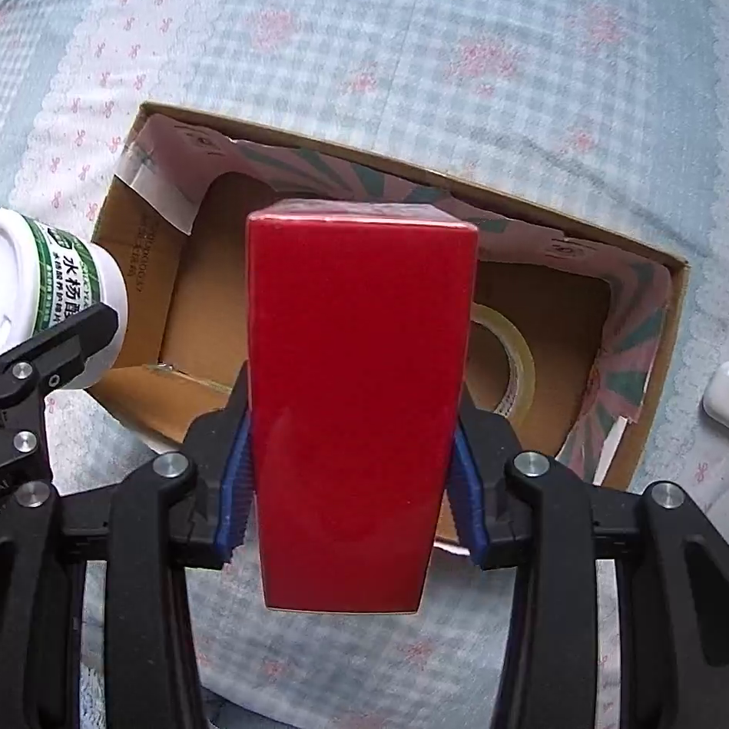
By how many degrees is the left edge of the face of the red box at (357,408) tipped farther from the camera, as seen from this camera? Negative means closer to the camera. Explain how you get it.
Normal (right, down, forward): x=-0.01, y=0.31, z=-0.95
Result: 2
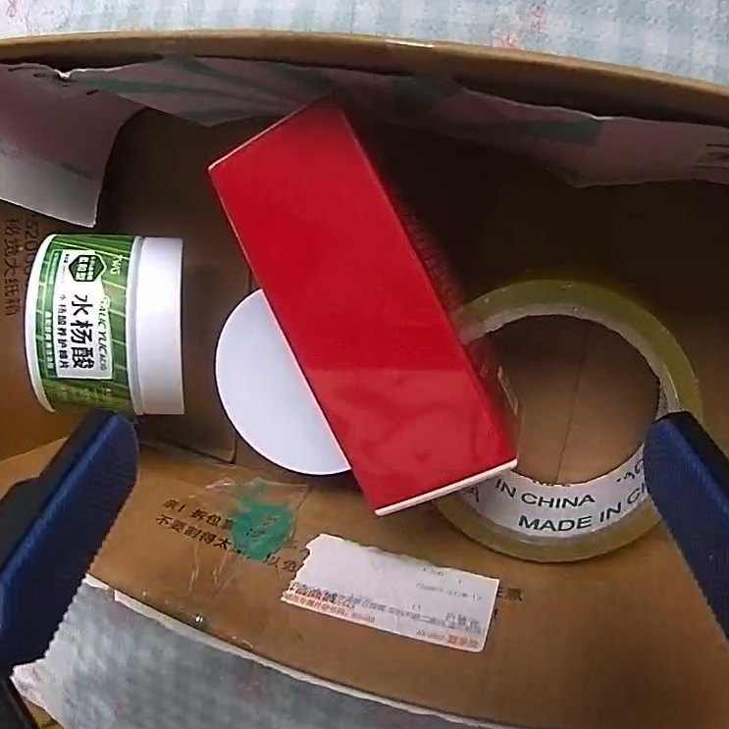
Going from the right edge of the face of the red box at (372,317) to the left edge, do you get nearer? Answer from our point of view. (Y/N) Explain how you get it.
Normal (right, down, forward): x=-0.31, y=0.23, z=-0.92
Result: N
